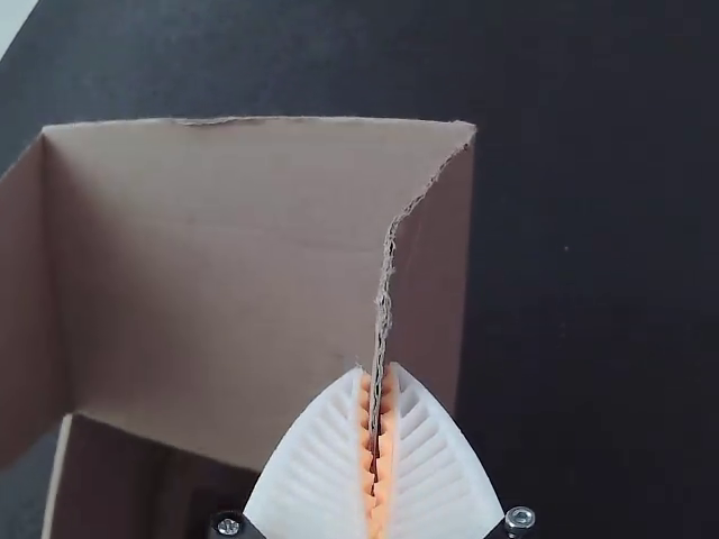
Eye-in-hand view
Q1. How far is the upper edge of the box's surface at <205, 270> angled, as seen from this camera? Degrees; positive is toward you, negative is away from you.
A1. 15

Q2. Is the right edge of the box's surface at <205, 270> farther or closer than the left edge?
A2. Closer

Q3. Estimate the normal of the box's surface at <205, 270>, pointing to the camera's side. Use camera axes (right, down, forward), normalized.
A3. (-0.25, 0.23, -0.94)

